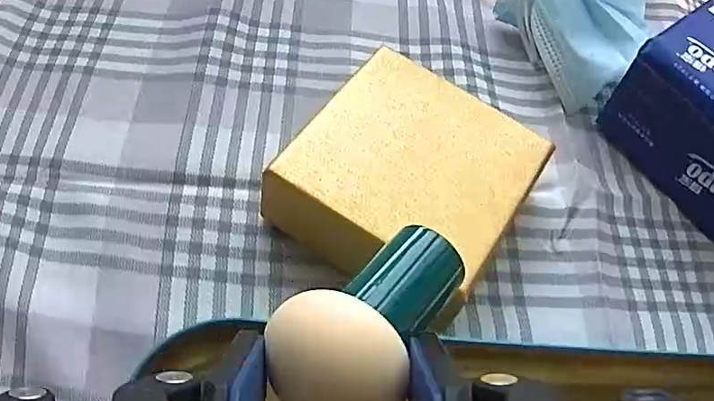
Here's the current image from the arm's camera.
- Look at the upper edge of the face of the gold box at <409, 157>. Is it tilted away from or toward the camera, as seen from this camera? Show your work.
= Normal (right, down, forward): (0.14, -0.52, -0.84)
Result: Away.
